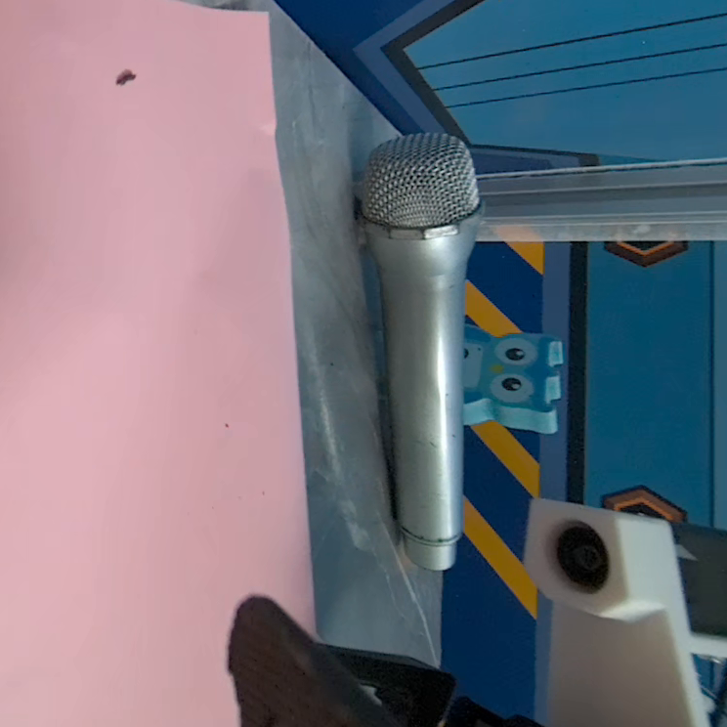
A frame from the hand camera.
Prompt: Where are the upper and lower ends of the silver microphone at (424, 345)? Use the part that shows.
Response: (422, 133) and (426, 568)

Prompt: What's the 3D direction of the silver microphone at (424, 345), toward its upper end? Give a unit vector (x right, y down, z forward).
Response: x=-0.01, y=-0.82, z=-0.57

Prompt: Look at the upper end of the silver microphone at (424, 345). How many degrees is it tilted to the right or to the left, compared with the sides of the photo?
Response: To the left by 1 degree

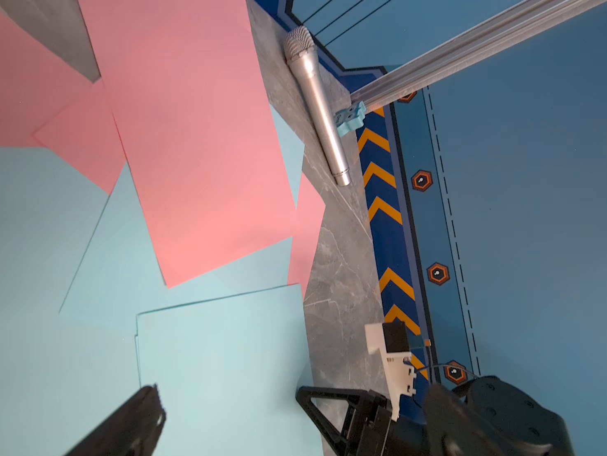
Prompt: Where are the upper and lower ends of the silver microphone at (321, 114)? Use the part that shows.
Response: (292, 29) and (345, 185)

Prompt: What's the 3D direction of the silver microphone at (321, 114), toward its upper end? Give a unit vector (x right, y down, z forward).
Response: x=-0.39, y=-0.83, z=-0.39

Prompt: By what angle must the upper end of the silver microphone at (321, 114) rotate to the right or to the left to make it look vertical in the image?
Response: Turn it to the right by 19 degrees

